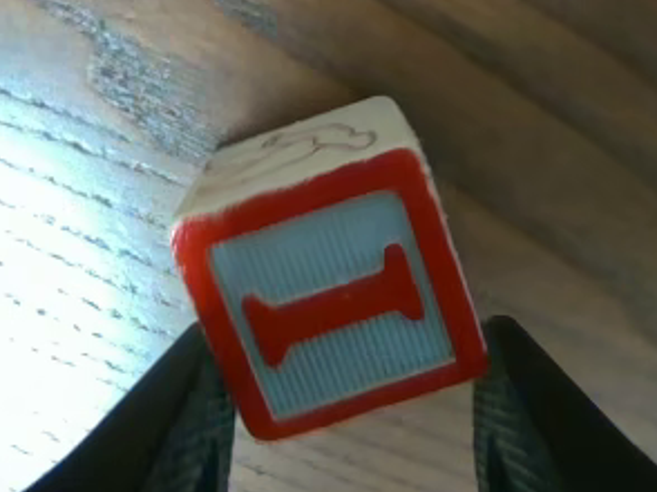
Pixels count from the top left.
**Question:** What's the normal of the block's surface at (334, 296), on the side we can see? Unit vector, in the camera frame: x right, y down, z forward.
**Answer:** [-0.01, 0.27, -0.96]

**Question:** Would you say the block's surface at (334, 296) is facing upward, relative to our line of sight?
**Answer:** No.

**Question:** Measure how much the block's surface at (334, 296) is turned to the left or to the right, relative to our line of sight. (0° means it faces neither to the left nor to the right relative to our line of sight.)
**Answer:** 0 deg.

